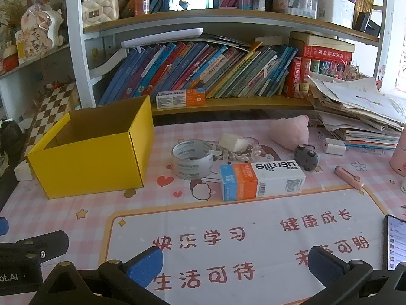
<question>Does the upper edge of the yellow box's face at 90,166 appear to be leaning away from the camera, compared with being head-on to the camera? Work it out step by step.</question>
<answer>Normal (right, down, forward): [0.08, 0.52, -0.85]
Result: no</answer>
